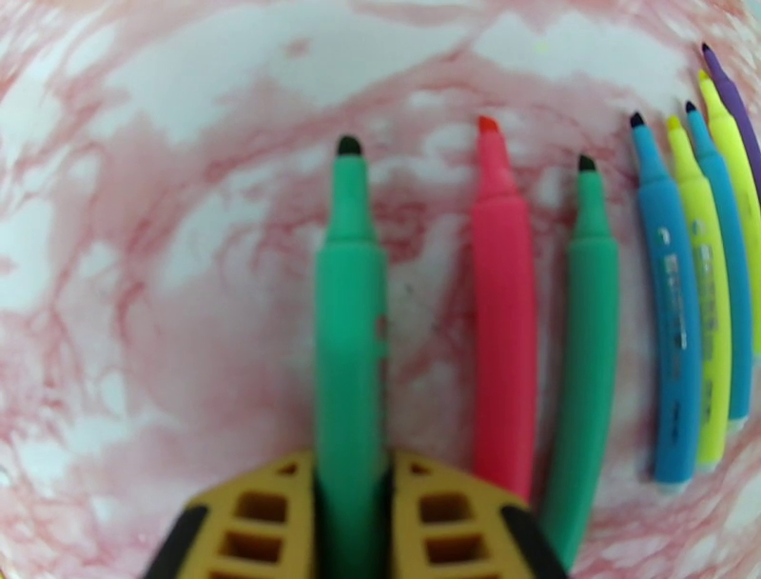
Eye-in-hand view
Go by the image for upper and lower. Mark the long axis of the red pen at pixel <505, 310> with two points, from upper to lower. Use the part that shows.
<486, 115> and <498, 503>

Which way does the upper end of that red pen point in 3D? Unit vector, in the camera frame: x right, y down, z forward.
(-0.01, -0.99, 0.11)

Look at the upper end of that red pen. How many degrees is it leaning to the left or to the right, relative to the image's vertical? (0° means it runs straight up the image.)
to the left by 2°

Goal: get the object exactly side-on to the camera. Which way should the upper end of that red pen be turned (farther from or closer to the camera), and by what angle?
turn it closer to the camera by 3°

